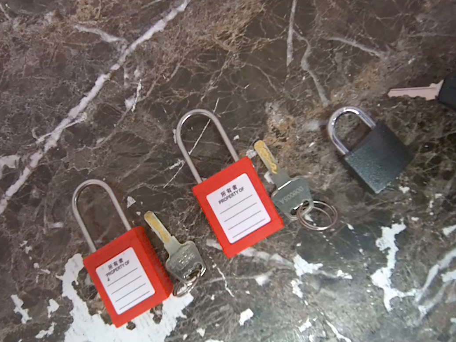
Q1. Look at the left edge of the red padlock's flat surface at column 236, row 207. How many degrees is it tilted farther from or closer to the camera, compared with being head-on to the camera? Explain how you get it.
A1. Normal (right, down, forward): [0.01, -0.09, -1.00]
Result: closer by 3°

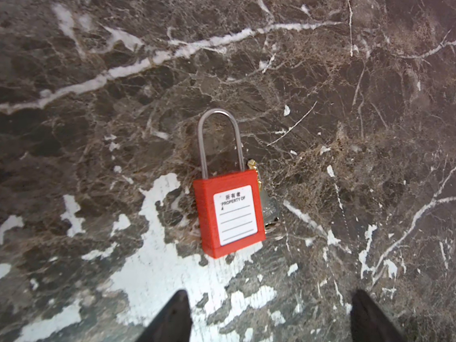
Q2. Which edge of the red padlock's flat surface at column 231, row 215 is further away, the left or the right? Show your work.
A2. Normal (right, down, forward): [0.43, -0.02, -0.90]
Result: right

